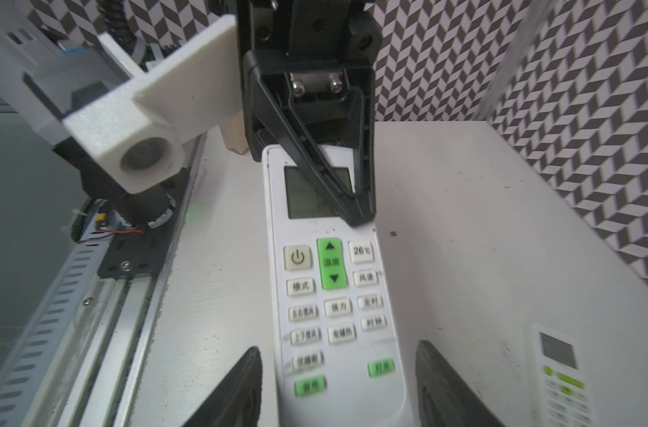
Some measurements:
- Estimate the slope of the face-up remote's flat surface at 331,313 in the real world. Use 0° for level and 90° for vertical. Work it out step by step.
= Normal (right, down, forward): [0.19, -0.39, -0.90]
Up: [0.05, -0.67, -0.74]
Result: 20°
